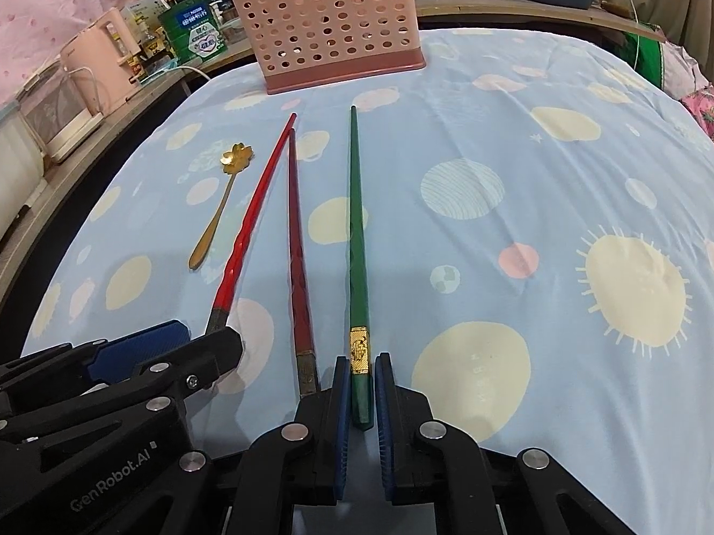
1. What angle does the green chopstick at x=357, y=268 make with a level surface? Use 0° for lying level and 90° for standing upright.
1 degree
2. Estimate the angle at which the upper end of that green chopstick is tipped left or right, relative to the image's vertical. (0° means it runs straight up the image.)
Left by 2 degrees
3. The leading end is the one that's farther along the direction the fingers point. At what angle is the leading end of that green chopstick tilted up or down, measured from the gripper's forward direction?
Up by 40 degrees
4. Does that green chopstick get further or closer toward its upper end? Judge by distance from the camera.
Further
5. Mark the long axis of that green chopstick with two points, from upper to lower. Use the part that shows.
x=353, y=106 and x=362, y=430
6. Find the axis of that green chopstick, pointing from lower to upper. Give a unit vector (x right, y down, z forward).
[-0.02, -0.78, 0.63]
